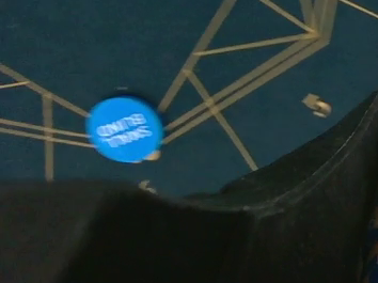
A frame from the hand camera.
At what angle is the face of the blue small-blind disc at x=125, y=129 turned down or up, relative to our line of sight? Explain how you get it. Normal (right, down, forward): x=-0.43, y=0.38, z=-0.82
Result: 24 degrees down
